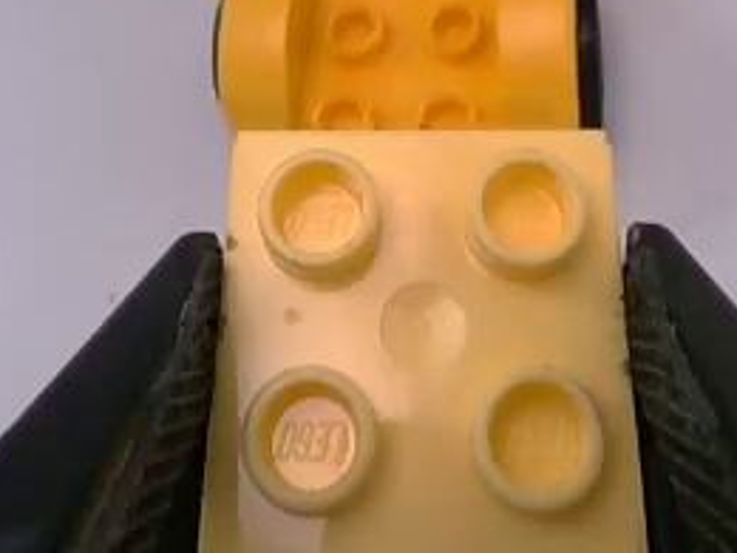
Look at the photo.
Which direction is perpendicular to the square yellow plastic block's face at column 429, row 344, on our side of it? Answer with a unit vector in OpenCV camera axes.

(-0.09, -0.16, -0.98)

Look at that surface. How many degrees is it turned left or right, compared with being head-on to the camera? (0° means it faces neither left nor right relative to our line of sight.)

2 degrees left

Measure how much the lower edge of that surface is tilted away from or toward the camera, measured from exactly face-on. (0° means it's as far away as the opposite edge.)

6 degrees toward

